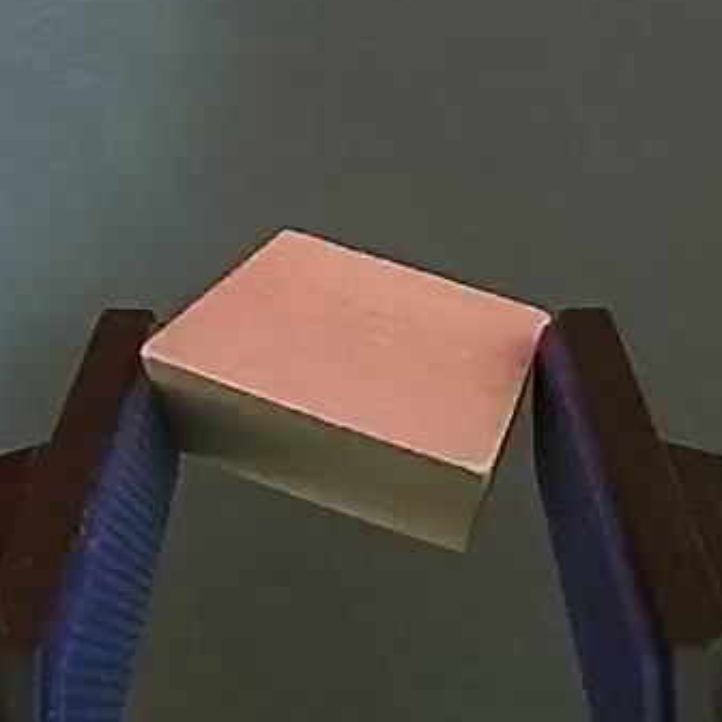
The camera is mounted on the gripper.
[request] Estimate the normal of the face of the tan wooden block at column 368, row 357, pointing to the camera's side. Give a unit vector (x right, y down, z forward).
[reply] (0.11, -0.78, -0.61)
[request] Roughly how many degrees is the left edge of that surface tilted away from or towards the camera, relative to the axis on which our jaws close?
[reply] 6° towards
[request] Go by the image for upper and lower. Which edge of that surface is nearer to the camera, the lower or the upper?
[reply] lower
